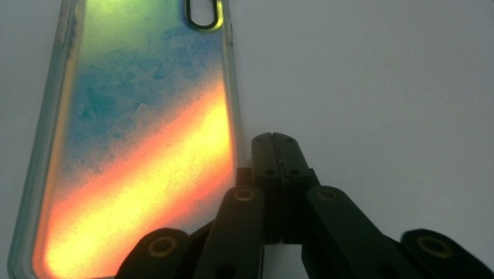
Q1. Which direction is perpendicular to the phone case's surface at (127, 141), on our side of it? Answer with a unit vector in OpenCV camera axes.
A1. (0.21, -0.35, -0.91)

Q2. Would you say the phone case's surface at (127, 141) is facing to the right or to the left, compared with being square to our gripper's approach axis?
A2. To the right

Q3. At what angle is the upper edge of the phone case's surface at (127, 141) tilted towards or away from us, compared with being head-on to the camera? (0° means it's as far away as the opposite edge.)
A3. Away from us by 20°

